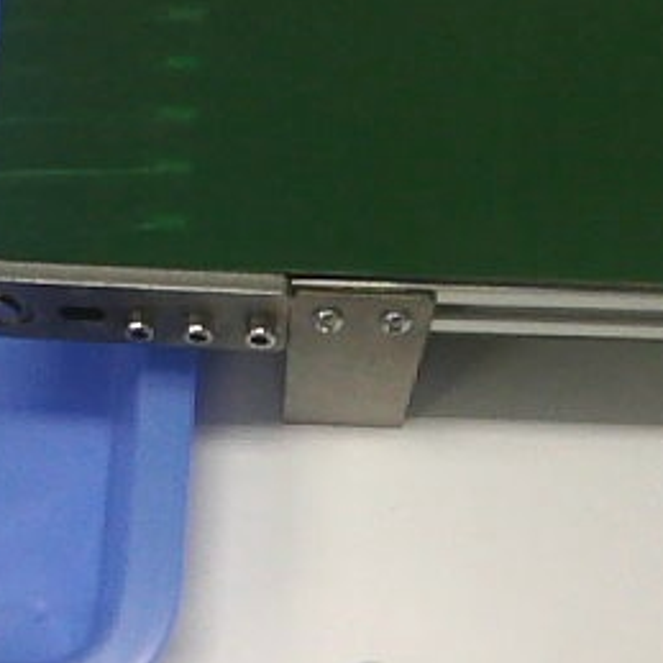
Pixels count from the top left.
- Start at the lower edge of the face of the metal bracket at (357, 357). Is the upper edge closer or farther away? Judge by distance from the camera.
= closer
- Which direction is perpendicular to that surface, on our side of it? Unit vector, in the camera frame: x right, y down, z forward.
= (0.02, 0.86, -0.51)
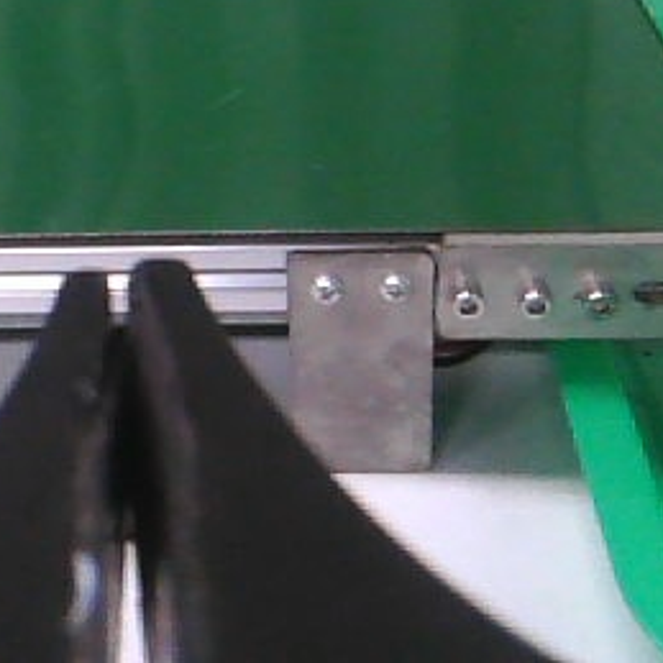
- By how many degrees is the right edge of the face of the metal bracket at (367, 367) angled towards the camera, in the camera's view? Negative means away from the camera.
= -6
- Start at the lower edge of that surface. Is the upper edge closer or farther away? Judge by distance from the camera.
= closer
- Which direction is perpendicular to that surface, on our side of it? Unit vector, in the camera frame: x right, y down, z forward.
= (0.06, 0.67, -0.74)
